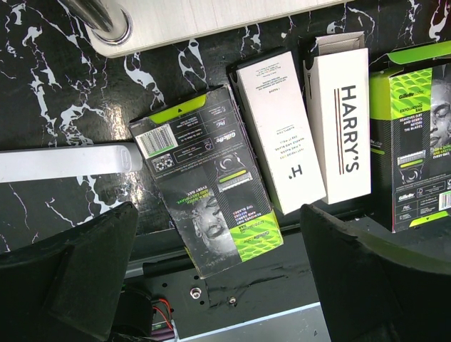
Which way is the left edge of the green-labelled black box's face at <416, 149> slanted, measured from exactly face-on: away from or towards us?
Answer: Towards us.
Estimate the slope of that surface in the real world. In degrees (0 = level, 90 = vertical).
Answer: 1 degree.
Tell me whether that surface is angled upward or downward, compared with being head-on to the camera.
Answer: Downward.
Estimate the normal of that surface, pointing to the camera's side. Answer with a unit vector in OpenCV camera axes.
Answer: (0.19, 0.26, -0.95)
